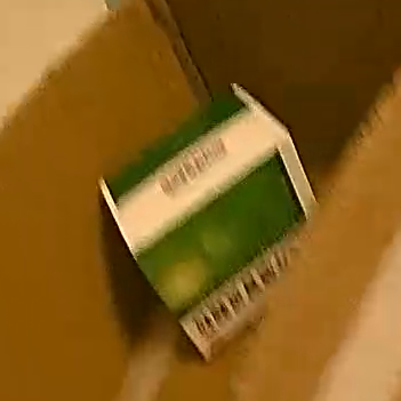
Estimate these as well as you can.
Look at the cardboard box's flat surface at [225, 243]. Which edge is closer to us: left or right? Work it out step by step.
Normal (right, down, forward): (0.30, 0.39, -0.87)
Result: left
